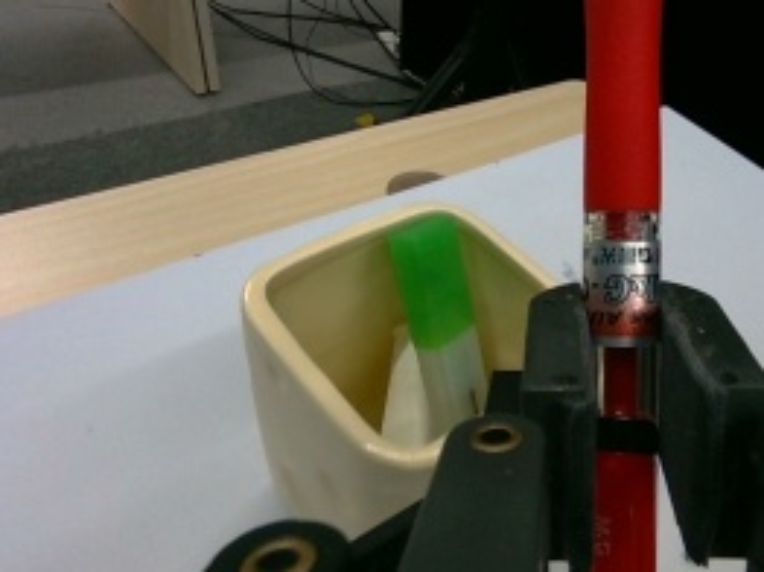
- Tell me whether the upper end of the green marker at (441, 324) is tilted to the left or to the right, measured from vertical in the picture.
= Left
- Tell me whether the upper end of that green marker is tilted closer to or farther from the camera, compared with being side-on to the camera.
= Closer
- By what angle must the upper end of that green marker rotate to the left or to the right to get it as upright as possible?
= Turn it 20° right
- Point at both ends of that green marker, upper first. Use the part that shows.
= (420, 217) and (463, 432)
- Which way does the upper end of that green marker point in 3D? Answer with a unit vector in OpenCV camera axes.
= x=-0.20, y=-0.95, z=-0.23
